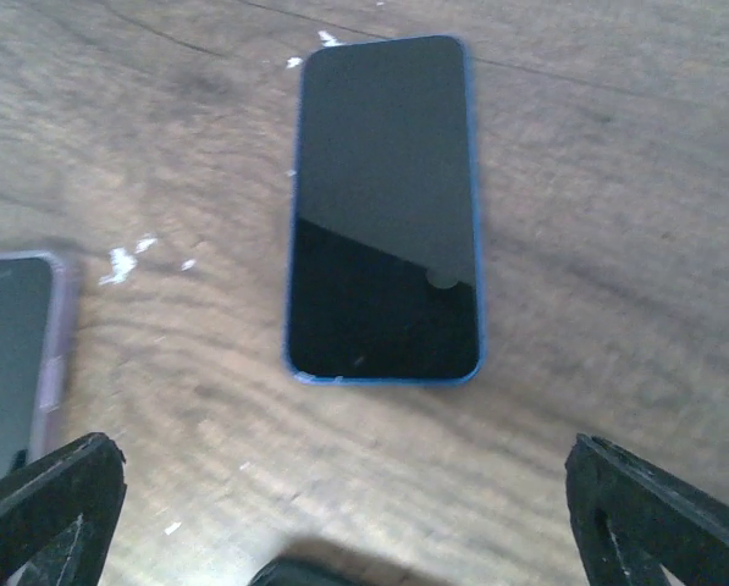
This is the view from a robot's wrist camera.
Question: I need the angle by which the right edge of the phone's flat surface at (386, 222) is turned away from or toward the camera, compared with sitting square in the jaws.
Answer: 11 deg toward the camera

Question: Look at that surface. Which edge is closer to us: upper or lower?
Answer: the lower edge

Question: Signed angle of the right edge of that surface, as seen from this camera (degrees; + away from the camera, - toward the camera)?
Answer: -6

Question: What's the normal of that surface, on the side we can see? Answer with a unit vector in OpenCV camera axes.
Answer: (-0.14, -0.29, -0.95)

